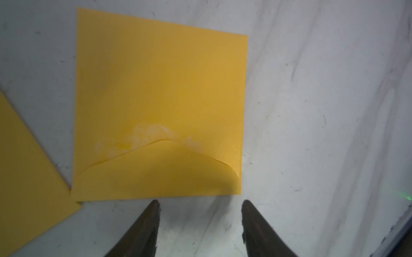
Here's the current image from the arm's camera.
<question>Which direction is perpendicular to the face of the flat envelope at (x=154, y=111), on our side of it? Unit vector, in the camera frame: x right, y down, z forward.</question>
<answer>(0.20, 0.04, -0.98)</answer>
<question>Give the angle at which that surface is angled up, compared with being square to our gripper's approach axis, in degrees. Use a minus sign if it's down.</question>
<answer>25</answer>
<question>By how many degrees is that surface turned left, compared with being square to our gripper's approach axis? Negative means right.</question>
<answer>-11</answer>
